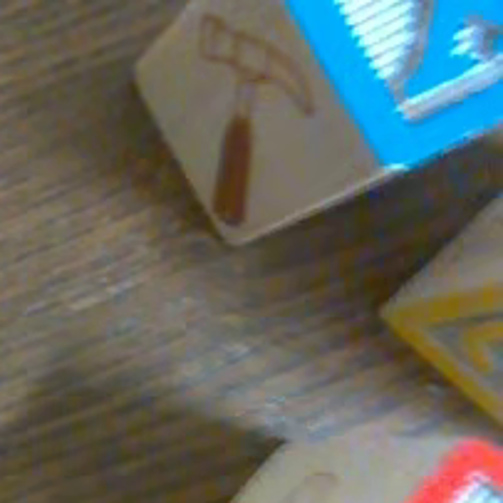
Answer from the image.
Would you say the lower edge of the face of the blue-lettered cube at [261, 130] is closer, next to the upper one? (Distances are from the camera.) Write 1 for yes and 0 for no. 0
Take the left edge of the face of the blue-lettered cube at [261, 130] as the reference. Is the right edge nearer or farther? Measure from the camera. nearer
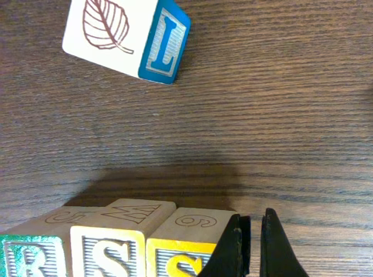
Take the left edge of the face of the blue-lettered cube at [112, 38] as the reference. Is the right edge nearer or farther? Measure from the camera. nearer
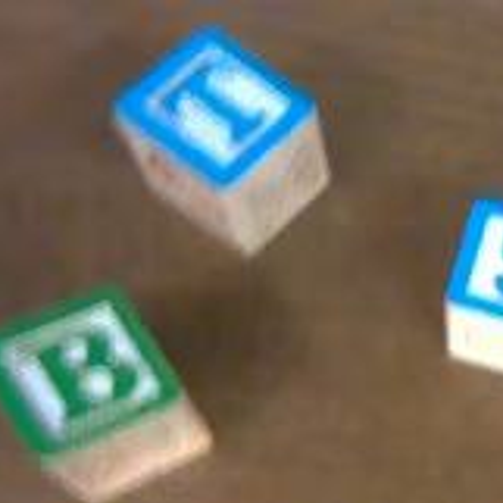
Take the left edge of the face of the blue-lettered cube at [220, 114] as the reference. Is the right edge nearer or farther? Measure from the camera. nearer
